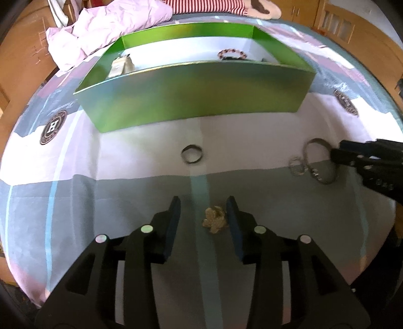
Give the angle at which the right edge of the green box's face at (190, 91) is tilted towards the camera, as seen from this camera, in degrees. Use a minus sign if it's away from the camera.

-6

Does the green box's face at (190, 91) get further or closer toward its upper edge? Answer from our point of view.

Closer.

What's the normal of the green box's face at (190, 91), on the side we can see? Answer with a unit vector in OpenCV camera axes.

[0.14, 0.89, -0.44]

